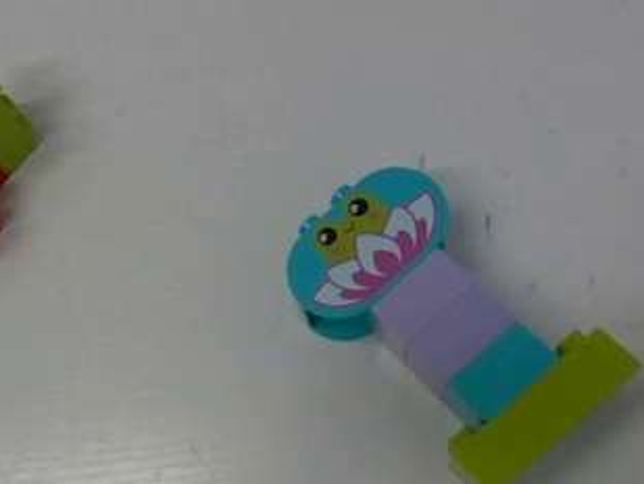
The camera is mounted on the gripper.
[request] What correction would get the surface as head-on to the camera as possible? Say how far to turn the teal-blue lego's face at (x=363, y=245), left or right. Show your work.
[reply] Normal (right, down, forward): (-0.11, -0.37, -0.92)
Result: Turn it right by 4 degrees
